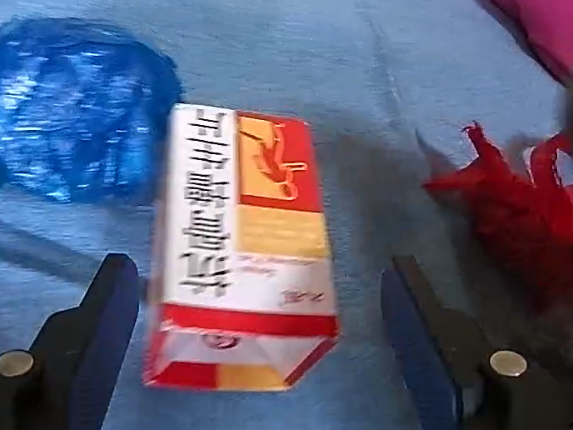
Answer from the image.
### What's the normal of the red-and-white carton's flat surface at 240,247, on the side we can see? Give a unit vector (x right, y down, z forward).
(0.30, -0.54, -0.79)

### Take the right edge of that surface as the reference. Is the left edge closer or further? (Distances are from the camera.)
Closer.

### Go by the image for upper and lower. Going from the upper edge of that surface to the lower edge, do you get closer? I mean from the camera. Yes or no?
Yes.

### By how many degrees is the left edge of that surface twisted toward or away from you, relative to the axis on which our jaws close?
14 degrees toward me.

